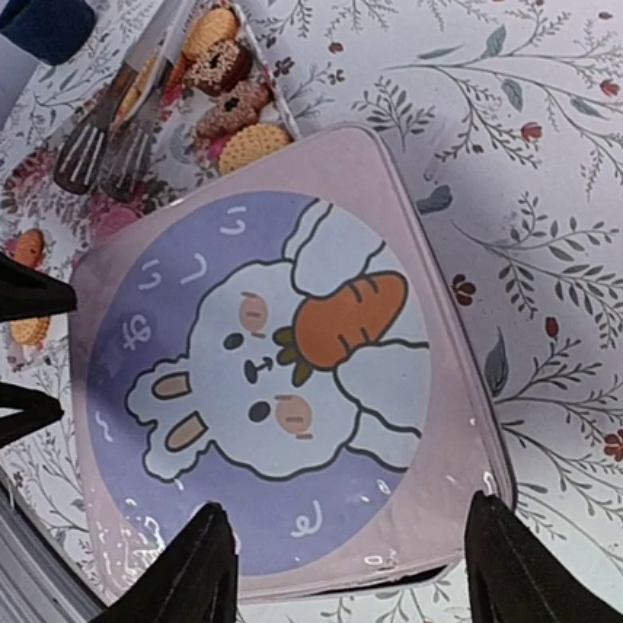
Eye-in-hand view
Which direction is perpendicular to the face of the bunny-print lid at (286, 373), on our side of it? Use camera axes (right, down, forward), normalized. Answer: [-0.39, -0.26, -0.88]
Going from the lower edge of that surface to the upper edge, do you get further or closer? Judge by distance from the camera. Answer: further
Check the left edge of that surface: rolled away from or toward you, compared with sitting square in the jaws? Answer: away from me
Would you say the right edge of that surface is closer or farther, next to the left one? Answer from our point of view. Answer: closer
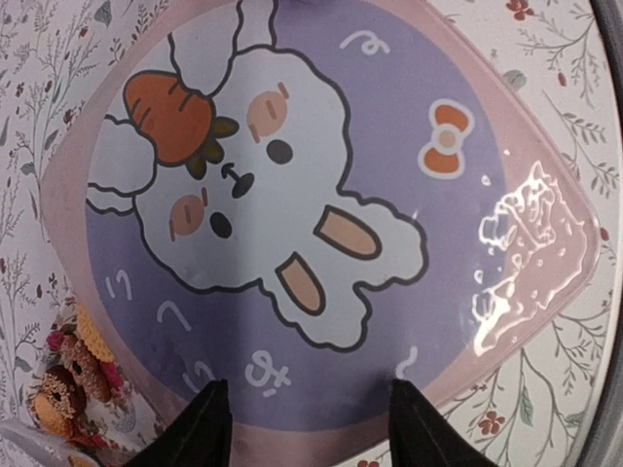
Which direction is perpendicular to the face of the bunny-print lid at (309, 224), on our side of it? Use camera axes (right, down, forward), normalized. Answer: [-0.22, 0.03, -0.97]
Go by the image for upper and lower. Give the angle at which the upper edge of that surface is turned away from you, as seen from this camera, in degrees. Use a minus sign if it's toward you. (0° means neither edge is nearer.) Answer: 0
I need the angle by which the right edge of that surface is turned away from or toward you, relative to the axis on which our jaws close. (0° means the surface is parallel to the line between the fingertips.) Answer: 13° toward me
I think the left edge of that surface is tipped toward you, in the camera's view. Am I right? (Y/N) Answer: N
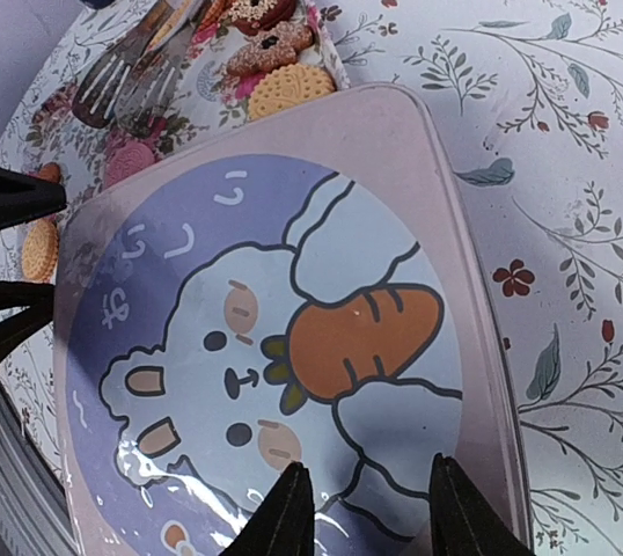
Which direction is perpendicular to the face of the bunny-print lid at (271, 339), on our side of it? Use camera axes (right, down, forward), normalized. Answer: [-0.37, -0.21, -0.90]
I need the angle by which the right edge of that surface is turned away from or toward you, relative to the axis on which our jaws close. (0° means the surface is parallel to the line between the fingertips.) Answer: 13° toward me
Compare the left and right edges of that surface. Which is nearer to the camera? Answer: the right edge
